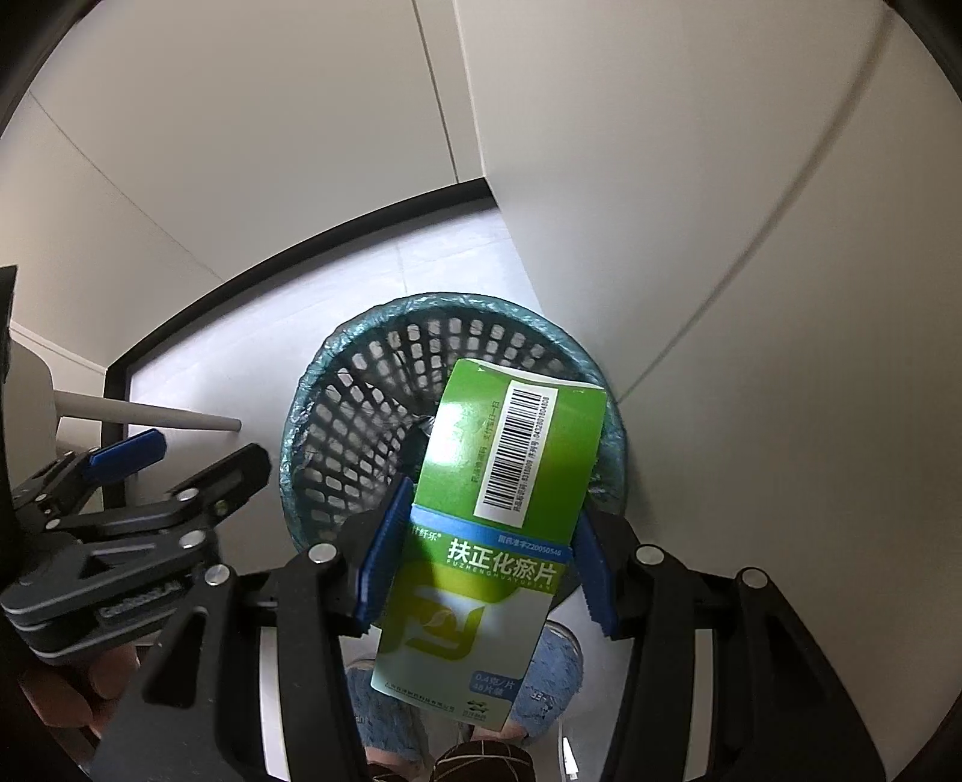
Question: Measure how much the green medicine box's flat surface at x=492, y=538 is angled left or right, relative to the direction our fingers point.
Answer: left by 5°

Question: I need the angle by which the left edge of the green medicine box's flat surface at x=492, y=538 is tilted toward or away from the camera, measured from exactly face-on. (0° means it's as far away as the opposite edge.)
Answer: away by 4°

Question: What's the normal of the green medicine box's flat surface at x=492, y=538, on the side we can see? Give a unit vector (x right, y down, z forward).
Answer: x=-0.10, y=-0.27, z=-0.96

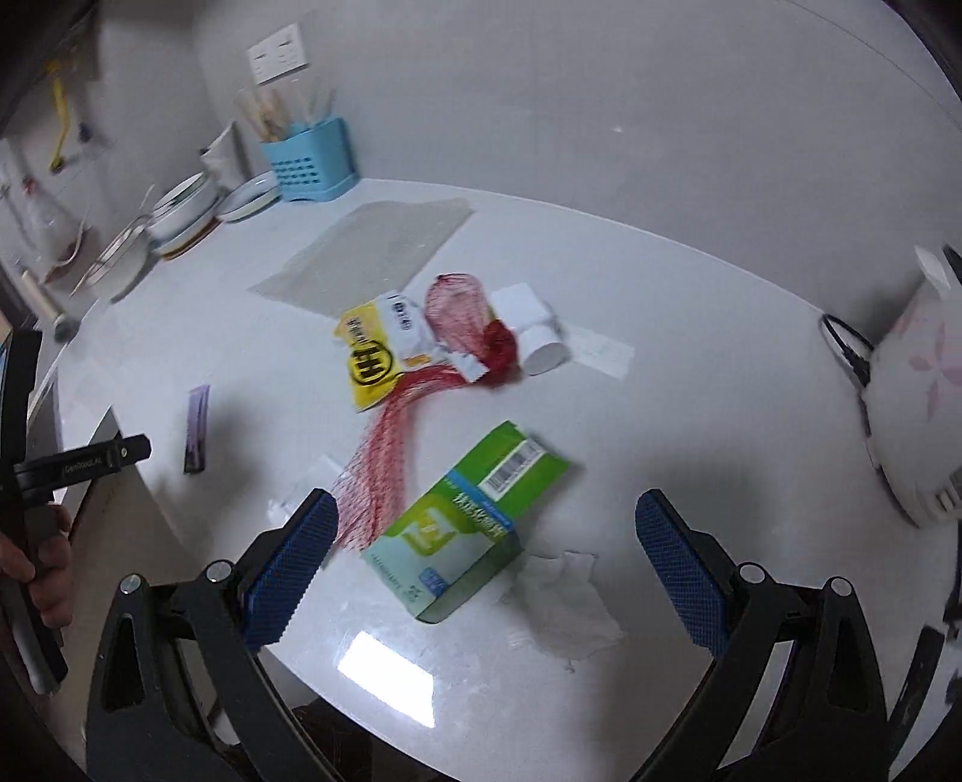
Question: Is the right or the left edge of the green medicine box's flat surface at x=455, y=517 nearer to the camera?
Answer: right

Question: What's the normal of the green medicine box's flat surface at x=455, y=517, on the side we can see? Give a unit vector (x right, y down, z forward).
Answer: x=-0.10, y=-0.56, z=-0.82

